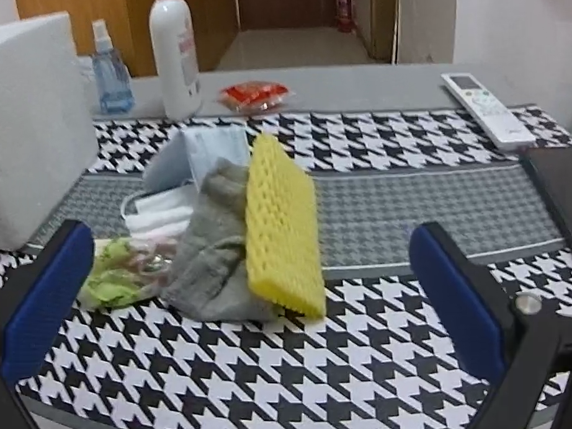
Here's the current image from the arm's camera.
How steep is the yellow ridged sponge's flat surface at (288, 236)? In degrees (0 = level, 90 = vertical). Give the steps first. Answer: Normal (right, down, forward): x=0.79, y=-0.40, z=-0.47
Up: x=-0.04, y=-0.75, z=-0.66
Result: 55 degrees
